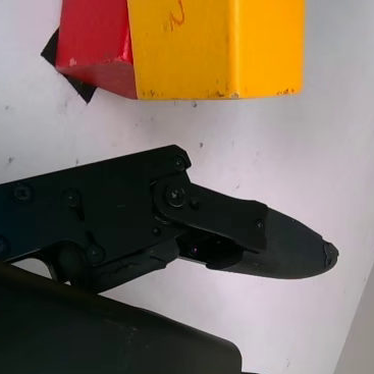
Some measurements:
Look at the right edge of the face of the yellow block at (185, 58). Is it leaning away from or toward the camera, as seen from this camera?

toward the camera

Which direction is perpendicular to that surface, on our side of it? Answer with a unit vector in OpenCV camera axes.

[-0.66, 0.22, -0.72]

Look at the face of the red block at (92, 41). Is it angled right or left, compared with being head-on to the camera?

left

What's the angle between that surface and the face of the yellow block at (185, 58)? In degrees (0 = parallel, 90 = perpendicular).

19 degrees

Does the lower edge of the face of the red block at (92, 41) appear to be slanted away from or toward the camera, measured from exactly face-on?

toward the camera

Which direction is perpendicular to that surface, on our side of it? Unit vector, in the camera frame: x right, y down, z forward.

[-0.65, -0.11, -0.75]

